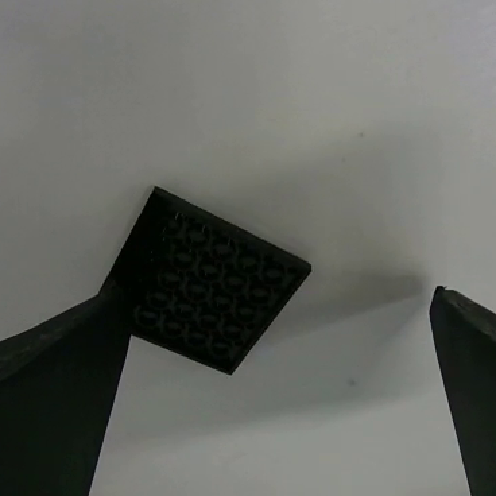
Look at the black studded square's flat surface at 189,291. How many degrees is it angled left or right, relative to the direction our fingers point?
Right by 1 degree
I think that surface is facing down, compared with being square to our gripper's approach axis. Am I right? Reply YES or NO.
NO
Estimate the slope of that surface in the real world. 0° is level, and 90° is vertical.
1 degree
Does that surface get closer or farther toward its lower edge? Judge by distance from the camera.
Farther
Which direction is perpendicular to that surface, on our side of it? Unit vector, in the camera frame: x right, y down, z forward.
x=-0.06, y=0.53, z=-0.85
